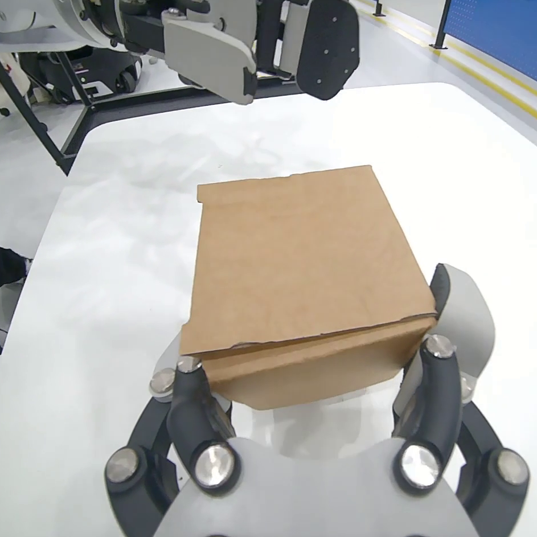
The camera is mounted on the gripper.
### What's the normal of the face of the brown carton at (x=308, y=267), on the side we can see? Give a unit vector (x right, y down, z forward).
(-0.17, -0.58, -0.80)

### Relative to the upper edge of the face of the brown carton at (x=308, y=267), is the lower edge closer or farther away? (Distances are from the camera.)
Closer

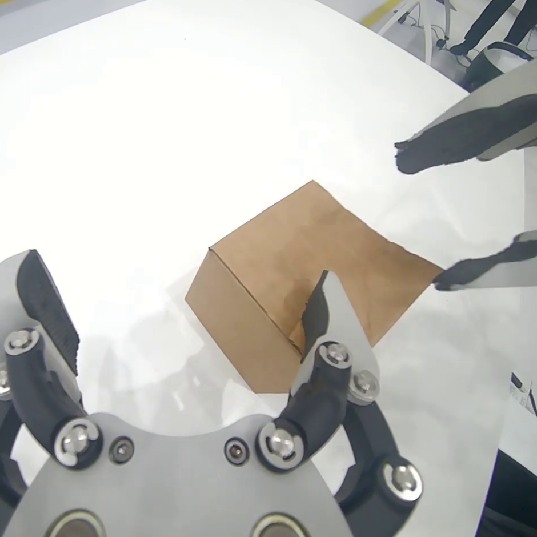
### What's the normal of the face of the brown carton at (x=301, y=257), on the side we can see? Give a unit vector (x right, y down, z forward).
(0.37, -0.37, -0.85)

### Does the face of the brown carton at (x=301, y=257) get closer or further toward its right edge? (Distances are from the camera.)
Further

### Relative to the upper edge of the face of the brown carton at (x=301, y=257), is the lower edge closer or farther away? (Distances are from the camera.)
Closer

